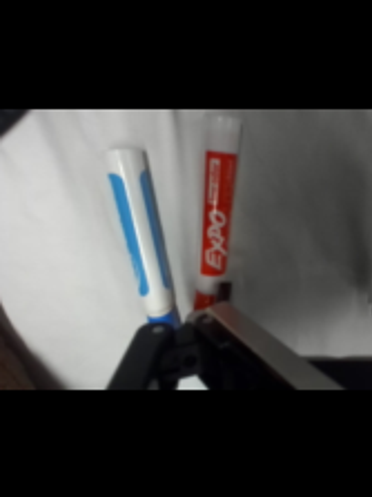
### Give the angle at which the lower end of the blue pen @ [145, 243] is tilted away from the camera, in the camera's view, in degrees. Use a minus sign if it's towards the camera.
12

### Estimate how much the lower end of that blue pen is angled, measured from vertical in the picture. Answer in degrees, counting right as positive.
14

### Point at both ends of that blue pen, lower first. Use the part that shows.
[166, 329] and [122, 149]

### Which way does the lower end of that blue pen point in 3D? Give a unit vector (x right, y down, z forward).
x=0.18, y=0.95, z=0.24

